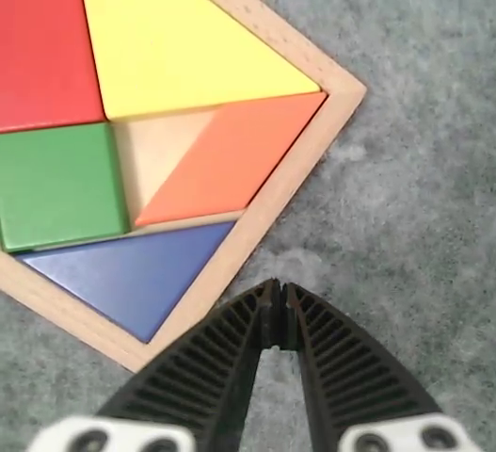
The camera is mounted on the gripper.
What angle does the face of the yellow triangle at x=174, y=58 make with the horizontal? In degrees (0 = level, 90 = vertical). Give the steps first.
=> Normal (right, down, forward): [0.02, 0.02, -1.00]
Up: [0.00, 0.03, -1.00]
Result: 1 degree
